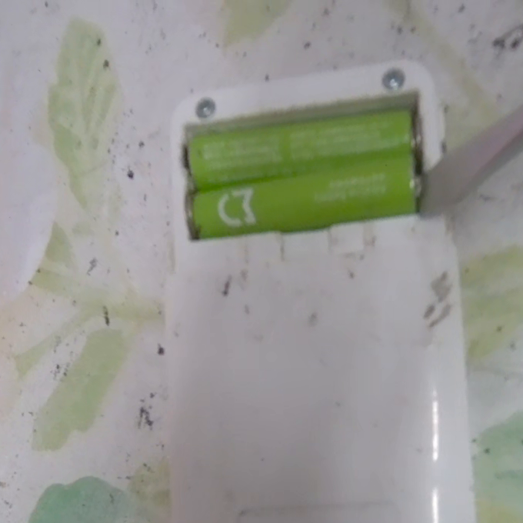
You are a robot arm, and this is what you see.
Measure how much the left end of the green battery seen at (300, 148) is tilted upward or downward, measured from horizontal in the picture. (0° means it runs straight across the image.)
10° downward.

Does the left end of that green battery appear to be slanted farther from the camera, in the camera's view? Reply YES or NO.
YES

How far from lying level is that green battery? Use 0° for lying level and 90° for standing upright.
17°.

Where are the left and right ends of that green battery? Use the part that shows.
(188, 168) and (413, 127)

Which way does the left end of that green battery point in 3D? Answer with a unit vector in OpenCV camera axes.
(-0.96, 0.16, 0.23)

